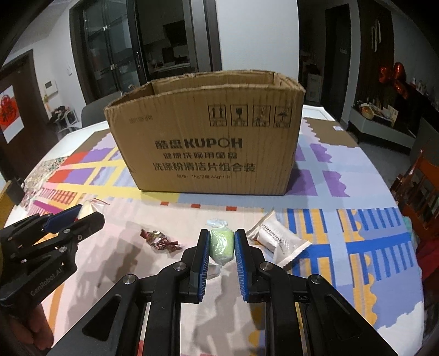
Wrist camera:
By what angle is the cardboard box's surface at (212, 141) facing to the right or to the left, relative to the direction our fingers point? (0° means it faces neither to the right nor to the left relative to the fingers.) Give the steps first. Normal (right, down, forward): x=-0.13, y=0.69, z=-0.71
Fingers: x=0.01, y=-0.20, z=0.98
Result: Left by 8 degrees.
